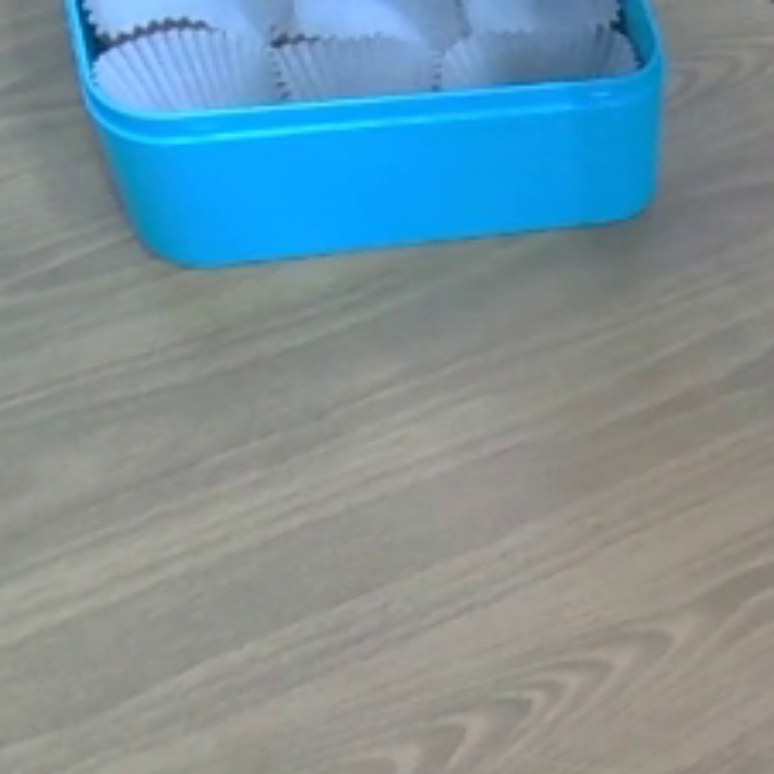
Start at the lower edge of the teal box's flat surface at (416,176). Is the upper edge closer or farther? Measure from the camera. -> closer
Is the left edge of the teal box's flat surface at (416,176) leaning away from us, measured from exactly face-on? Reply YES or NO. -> NO
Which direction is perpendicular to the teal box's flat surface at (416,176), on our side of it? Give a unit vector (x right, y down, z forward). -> x=0.18, y=0.73, z=-0.66
